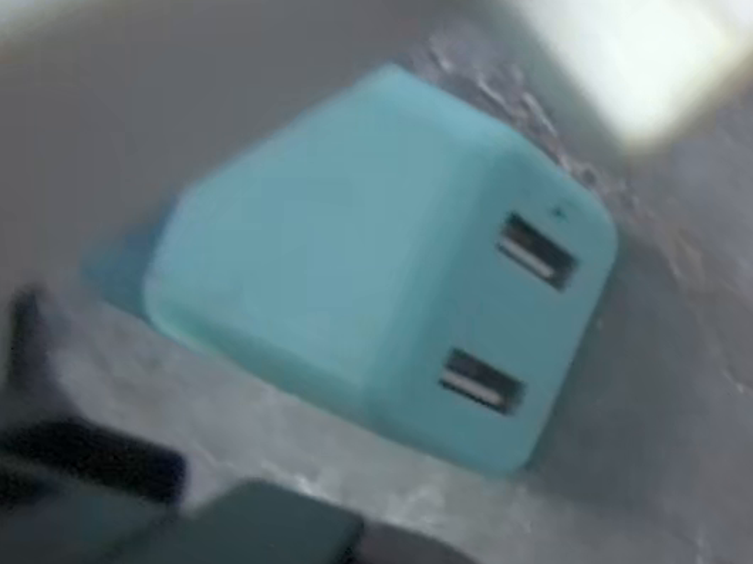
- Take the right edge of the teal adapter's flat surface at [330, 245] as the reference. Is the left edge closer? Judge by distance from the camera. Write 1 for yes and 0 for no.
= 0
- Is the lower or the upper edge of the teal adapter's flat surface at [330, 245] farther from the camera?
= upper
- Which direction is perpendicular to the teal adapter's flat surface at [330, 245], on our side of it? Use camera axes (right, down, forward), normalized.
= (-0.62, -0.35, -0.70)
